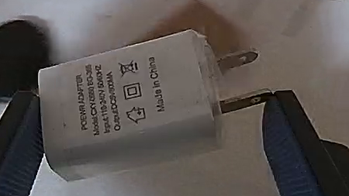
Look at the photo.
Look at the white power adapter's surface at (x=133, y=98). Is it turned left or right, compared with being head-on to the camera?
left
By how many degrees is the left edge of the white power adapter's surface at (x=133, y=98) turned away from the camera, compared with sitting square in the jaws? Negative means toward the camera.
12
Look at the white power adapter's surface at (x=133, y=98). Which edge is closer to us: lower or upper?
the lower edge
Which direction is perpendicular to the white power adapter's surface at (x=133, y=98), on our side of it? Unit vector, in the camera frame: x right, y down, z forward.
(-0.18, -0.38, -0.91)
